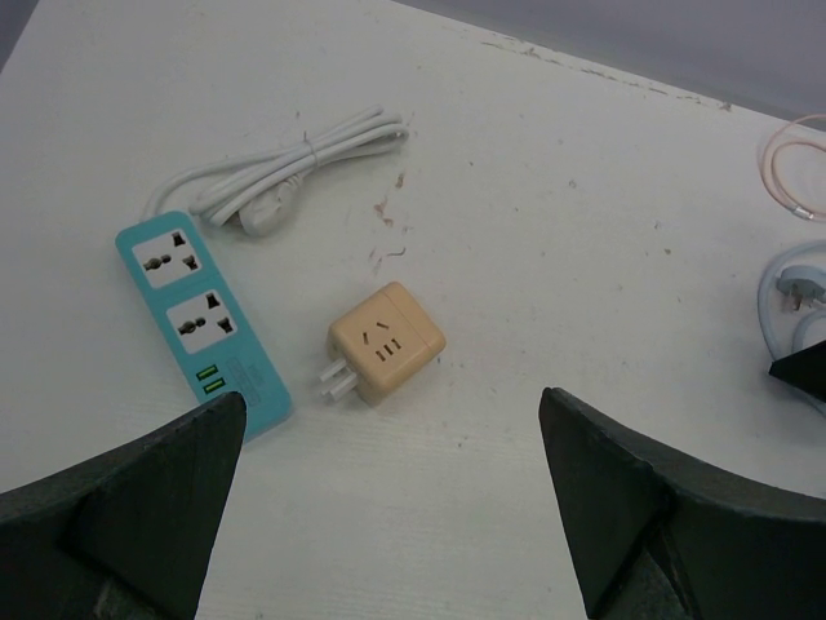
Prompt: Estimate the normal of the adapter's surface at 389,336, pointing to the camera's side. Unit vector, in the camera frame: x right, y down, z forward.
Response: [0.20, -0.32, -0.92]

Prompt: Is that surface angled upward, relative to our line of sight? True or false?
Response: true

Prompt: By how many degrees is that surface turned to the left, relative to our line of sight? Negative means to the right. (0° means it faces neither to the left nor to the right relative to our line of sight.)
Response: -10

